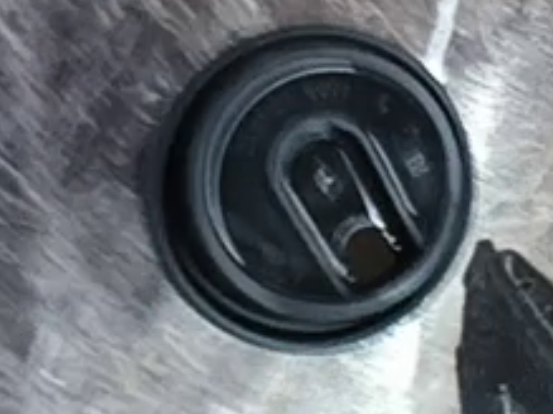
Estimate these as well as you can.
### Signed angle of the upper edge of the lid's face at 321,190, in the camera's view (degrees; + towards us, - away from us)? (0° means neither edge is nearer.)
1

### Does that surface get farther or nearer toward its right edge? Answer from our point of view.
Farther.

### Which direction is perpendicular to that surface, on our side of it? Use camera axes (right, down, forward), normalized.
[0.25, 0.03, -0.97]

